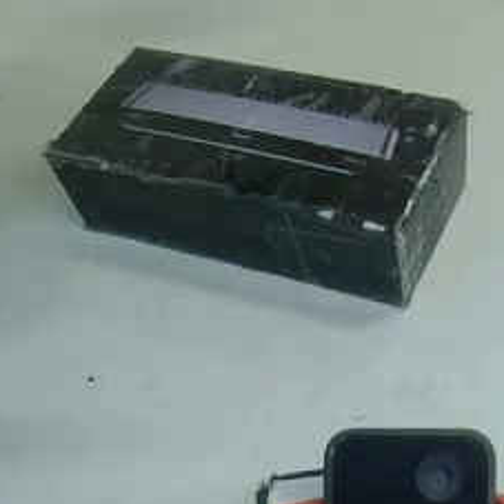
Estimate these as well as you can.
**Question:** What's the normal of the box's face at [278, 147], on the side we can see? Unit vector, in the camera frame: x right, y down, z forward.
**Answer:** x=-0.24, y=-0.72, z=-0.65

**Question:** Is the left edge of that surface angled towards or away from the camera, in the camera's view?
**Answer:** away

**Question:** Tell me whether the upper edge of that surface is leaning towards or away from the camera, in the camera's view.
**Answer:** away

